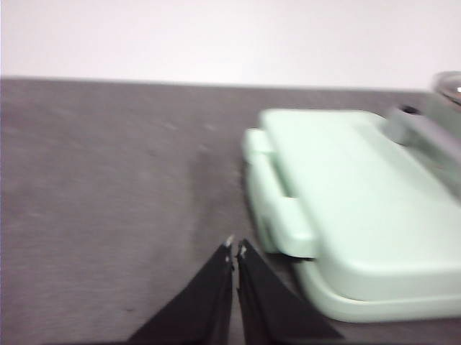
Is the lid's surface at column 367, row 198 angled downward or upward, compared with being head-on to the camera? Up
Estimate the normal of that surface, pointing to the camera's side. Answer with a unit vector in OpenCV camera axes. [0.07, -0.82, -0.57]
